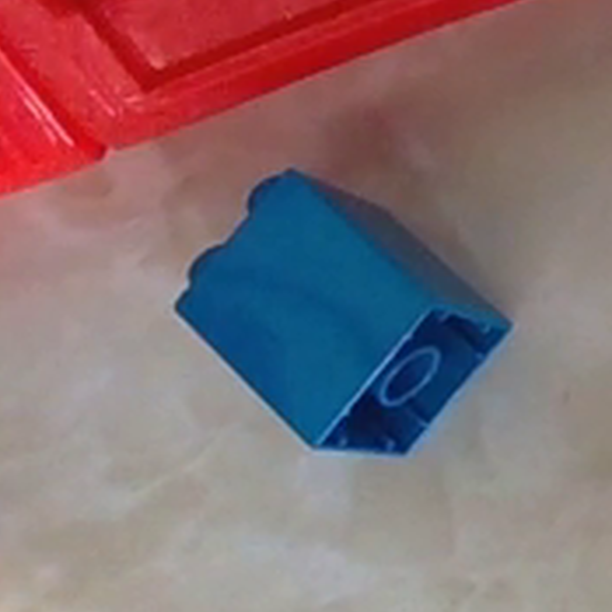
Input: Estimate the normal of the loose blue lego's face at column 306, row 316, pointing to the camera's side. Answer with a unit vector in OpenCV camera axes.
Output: x=-0.52, y=-0.16, z=-0.84
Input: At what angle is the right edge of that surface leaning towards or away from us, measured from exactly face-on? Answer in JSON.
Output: {"direction": "towards", "degrees": 32}
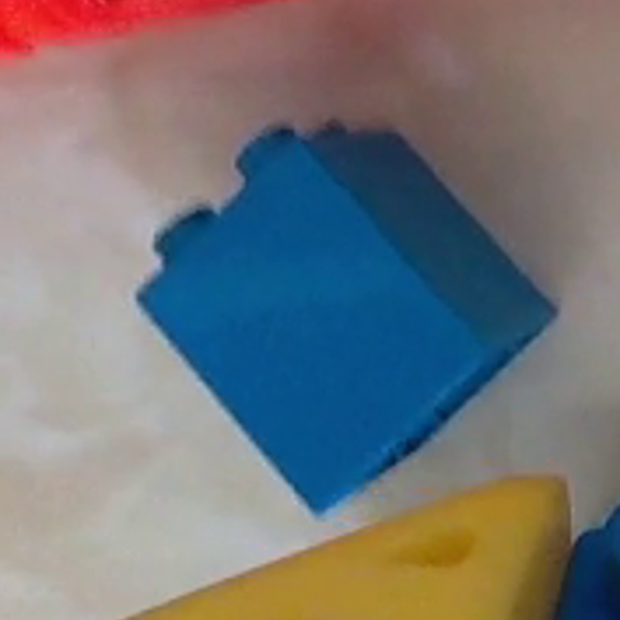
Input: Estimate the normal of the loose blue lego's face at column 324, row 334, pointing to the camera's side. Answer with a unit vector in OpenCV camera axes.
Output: x=-0.43, y=0.14, z=-0.89
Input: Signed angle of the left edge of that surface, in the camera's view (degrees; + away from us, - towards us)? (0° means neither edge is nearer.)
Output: 25
